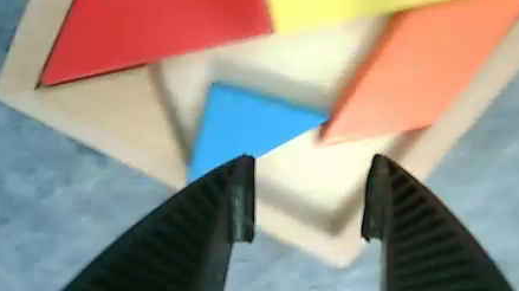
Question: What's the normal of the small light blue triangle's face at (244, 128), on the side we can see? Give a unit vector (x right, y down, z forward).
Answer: x=-0.13, y=0.48, z=-0.87

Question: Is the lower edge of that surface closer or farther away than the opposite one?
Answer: farther away

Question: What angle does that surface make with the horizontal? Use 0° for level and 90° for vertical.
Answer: 3°

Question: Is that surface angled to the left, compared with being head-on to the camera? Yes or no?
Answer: yes

